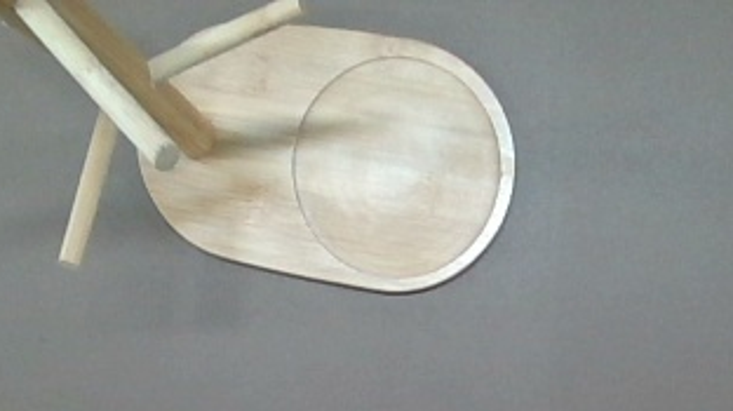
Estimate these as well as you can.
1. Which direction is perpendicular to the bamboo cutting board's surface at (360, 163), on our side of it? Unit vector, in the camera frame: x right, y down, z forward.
[-0.06, -0.12, -0.99]
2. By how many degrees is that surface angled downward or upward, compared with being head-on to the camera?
9 degrees upward
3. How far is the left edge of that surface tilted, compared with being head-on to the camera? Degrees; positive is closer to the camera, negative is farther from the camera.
-4
